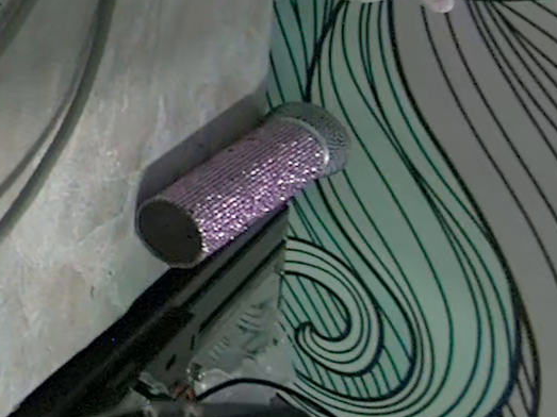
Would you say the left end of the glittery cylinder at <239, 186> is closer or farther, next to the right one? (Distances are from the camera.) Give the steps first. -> Ends: left <151, 252>; right <333, 114>
Axis, right to left (right, down, forward): x=-0.37, y=0.36, z=-0.86
Result: closer
